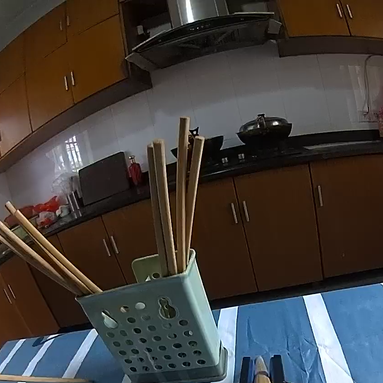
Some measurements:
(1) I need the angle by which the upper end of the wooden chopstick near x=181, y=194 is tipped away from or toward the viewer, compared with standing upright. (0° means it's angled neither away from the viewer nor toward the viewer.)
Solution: toward by 15°
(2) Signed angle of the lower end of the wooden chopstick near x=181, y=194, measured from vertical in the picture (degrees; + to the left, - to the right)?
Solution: 1
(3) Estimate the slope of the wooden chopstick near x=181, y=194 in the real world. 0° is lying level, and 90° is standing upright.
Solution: 69°
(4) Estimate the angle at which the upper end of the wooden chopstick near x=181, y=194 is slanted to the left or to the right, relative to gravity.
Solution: right by 15°
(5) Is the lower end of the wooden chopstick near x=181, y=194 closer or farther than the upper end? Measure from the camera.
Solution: farther
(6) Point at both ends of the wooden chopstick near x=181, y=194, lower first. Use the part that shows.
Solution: x=181, y=272 and x=185, y=116
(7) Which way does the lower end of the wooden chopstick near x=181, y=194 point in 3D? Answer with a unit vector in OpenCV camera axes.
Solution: [-0.02, 0.94, 0.34]
